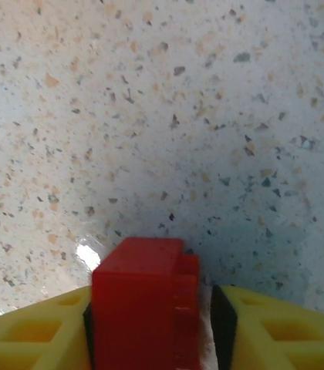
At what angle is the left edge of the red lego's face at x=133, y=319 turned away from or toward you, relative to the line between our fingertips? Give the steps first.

Normal (right, down, forward): [-0.07, 0.10, -0.99]
Line between the fingertips: [1.00, -0.01, 0.01]
Result: Away from me by 5°

